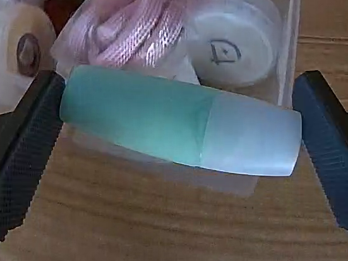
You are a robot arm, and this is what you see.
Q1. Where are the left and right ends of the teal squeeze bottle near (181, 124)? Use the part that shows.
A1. (63, 92) and (301, 148)

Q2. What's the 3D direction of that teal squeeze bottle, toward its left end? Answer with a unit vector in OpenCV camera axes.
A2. x=-0.97, y=-0.24, z=0.11

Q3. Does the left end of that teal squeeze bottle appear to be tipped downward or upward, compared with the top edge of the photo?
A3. Upward.

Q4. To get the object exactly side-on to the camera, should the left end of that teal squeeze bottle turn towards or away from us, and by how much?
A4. Turn it 6° towards us.

